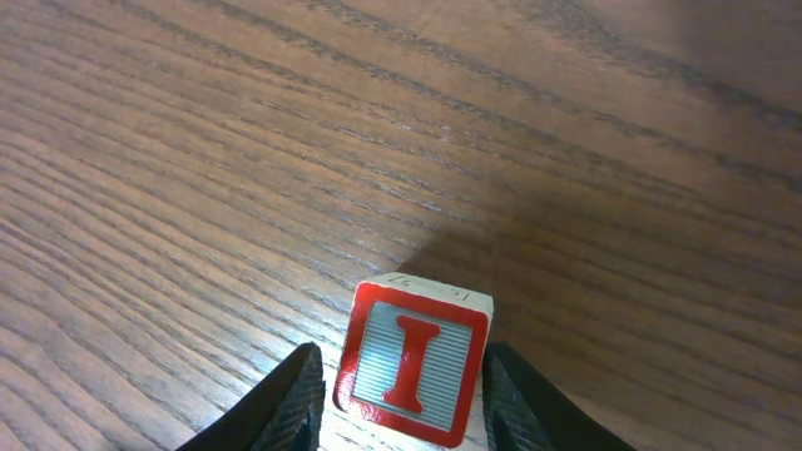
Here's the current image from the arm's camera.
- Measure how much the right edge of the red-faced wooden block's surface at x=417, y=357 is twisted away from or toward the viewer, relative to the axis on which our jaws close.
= toward by 10 degrees
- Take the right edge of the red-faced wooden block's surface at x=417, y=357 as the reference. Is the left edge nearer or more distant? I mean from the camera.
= more distant
